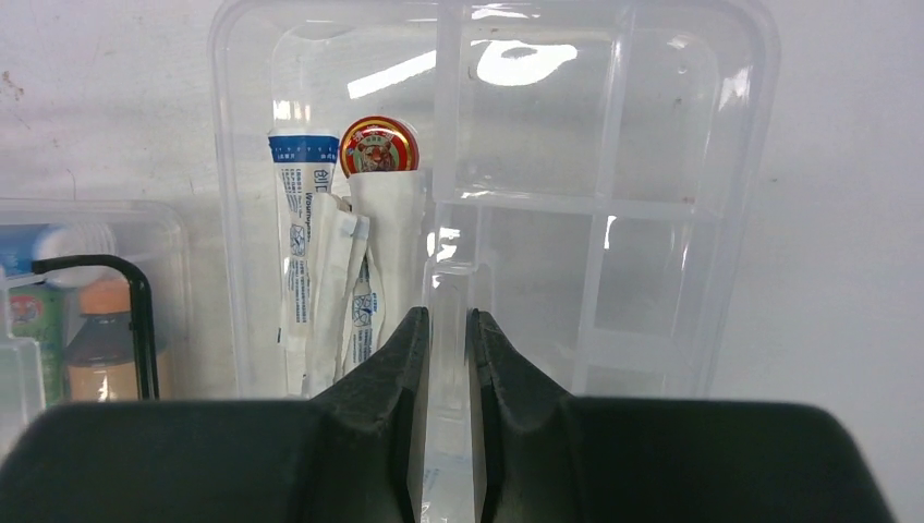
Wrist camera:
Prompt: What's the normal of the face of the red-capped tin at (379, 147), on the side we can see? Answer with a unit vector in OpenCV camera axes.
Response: (-0.05, 0.18, -0.98)

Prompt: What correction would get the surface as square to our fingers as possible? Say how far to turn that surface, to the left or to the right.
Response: turn it to the right by 5°

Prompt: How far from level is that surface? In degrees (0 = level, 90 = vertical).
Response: 4°

